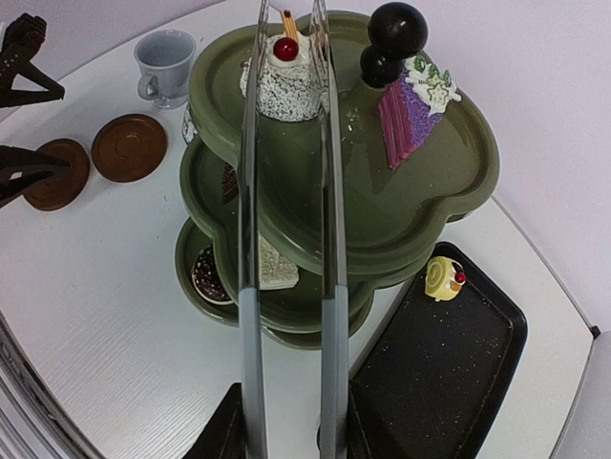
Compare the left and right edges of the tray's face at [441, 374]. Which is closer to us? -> left
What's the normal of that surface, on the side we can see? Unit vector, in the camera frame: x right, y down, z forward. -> [0.25, -0.35, -0.90]
